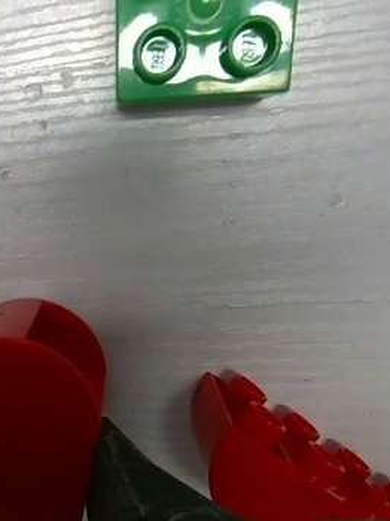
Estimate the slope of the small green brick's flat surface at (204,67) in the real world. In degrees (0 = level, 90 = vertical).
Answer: 11 degrees
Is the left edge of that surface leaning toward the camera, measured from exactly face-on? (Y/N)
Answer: Y
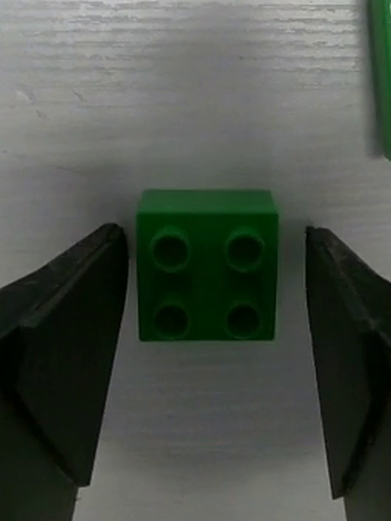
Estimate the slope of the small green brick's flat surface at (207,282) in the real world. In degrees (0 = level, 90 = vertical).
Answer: 5 degrees
